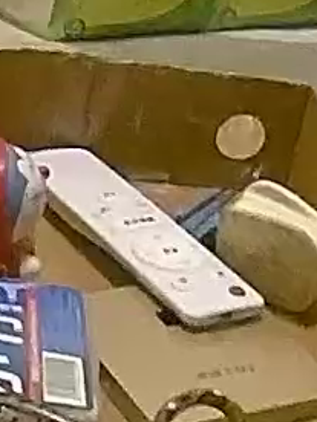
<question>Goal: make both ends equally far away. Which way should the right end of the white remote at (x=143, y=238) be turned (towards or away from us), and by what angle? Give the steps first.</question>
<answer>Ends: right (x=245, y=332); left (x=39, y=148)
Axis, left to right (right, down, forward): [0.55, 0.47, -0.69]
Result: Turn it away from us by 44°.</answer>
